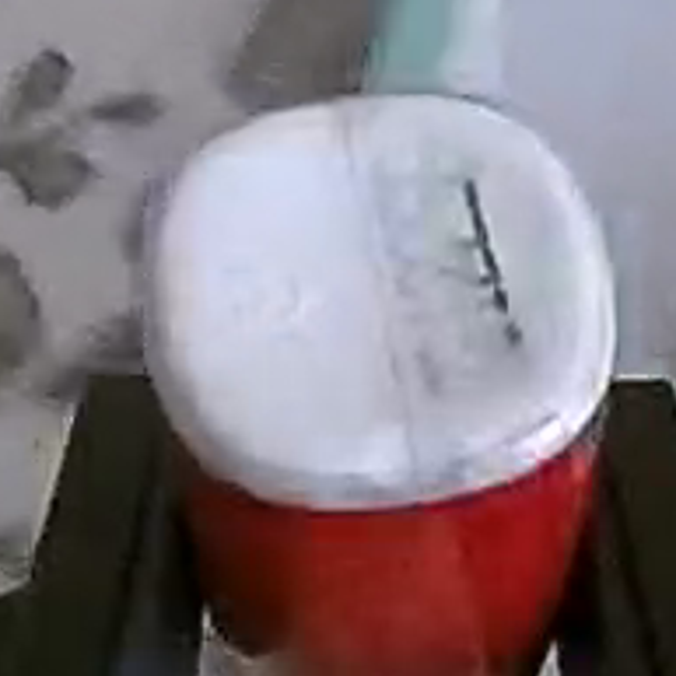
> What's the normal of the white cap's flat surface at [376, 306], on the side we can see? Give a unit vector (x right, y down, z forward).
(-0.03, -0.38, -0.93)
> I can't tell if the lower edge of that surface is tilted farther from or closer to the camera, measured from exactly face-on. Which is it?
Closer.
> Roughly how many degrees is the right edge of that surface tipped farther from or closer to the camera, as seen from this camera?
1° closer.
